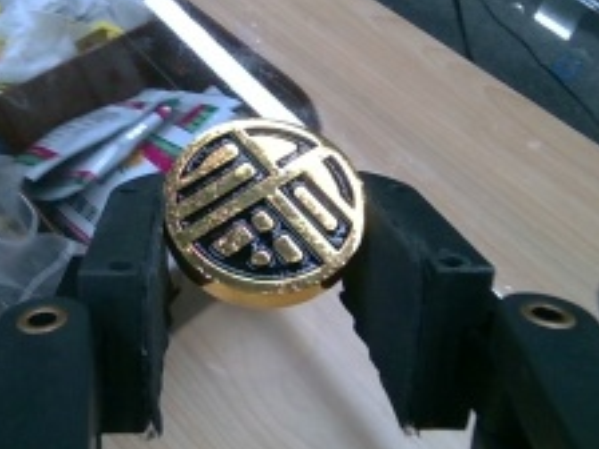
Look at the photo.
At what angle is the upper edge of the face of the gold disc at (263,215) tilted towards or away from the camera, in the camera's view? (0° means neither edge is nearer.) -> 32° away from the camera
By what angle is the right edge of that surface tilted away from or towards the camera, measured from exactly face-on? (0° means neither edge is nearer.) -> 3° towards the camera
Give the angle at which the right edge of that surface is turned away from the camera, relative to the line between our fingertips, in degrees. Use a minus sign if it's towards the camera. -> -8
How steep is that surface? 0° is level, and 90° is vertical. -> 10°
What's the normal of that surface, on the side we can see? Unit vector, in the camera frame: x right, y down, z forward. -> x=0.00, y=-0.51, z=-0.86
